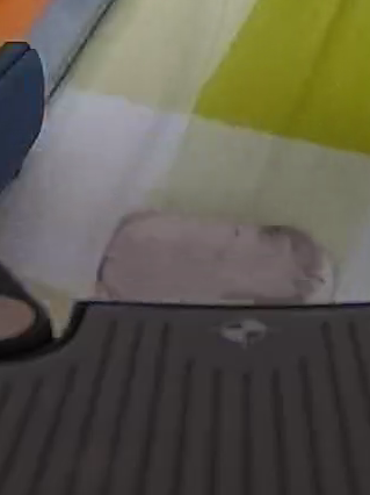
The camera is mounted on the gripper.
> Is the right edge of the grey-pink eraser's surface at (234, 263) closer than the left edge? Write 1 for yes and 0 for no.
1
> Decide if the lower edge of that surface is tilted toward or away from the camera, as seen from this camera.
toward
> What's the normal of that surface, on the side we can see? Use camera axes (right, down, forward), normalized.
(-0.34, -0.46, -0.82)
